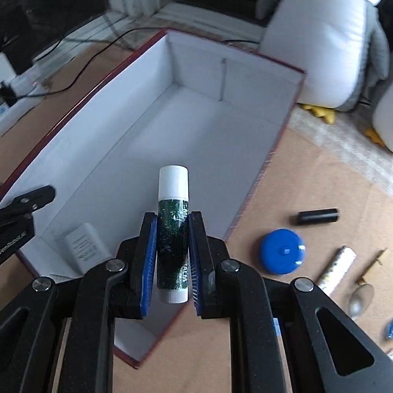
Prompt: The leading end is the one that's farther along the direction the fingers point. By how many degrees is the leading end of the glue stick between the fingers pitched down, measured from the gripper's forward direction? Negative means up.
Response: -57

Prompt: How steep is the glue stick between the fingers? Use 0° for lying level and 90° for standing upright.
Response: 13 degrees.

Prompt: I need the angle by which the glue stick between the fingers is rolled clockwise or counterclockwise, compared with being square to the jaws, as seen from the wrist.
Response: 2 degrees clockwise.

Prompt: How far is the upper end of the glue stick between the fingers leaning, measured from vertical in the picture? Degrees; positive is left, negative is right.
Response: -2

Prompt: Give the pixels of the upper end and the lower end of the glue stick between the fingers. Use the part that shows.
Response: (174, 165) and (170, 303)

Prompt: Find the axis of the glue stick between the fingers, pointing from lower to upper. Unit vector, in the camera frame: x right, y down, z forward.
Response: [0.01, -0.99, 0.16]

